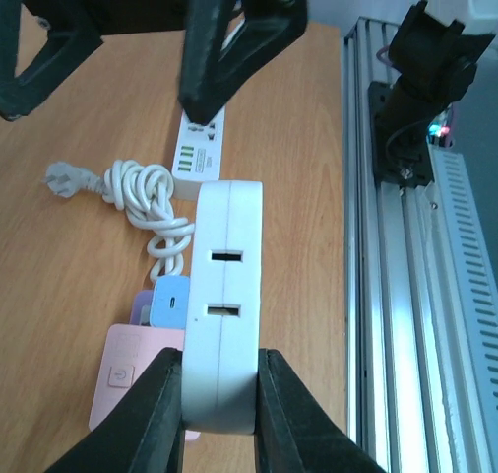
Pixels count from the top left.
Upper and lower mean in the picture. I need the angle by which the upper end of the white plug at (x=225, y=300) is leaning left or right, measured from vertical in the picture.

3 deg right

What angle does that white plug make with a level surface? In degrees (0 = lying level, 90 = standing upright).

16 deg

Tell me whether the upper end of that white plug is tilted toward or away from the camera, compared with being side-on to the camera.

away

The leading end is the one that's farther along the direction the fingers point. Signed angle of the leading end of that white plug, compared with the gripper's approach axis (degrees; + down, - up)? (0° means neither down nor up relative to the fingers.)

-44

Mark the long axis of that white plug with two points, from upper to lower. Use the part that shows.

(x=232, y=181) and (x=217, y=432)

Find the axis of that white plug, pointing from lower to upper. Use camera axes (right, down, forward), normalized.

[0.04, -0.94, 0.34]

